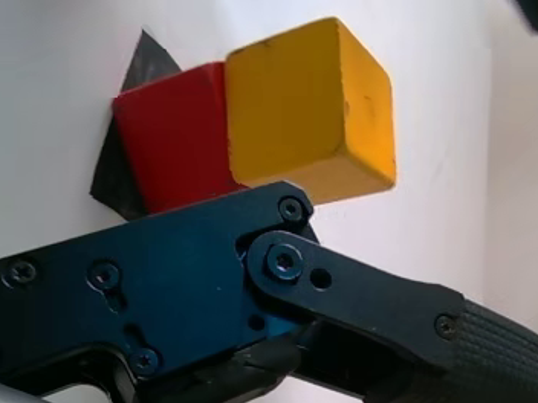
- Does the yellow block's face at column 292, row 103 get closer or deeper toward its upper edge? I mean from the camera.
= Deeper
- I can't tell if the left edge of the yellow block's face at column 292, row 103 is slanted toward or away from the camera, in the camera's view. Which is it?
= Away from the camera
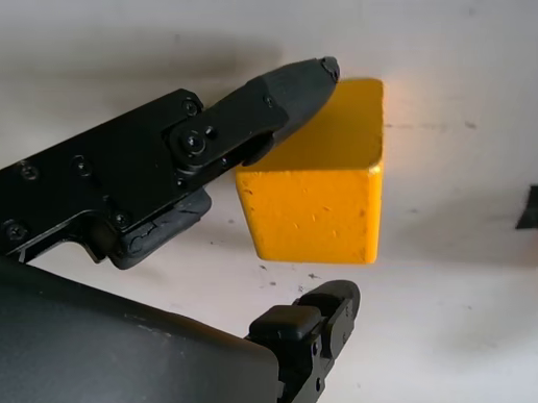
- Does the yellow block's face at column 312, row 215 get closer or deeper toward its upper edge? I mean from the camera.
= Closer
